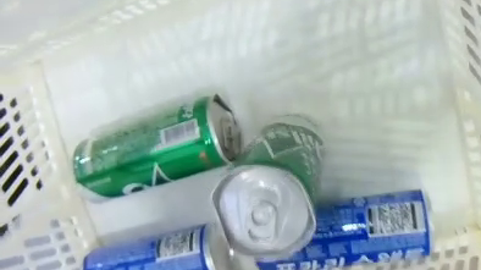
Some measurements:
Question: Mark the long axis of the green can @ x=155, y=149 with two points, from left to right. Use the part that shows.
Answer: x=75, y=178 and x=237, y=122

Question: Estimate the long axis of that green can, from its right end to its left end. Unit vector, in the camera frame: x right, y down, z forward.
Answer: [-0.91, 0.28, 0.31]

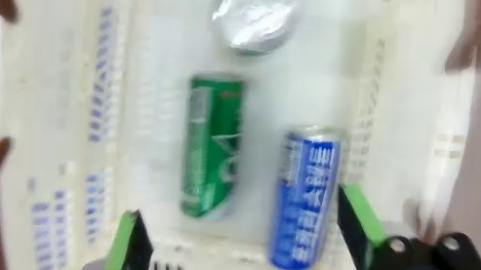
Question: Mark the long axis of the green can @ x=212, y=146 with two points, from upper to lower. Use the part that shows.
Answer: x=220, y=74 and x=204, y=218

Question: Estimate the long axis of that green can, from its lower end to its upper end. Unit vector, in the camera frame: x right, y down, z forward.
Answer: [0.13, -0.97, -0.21]

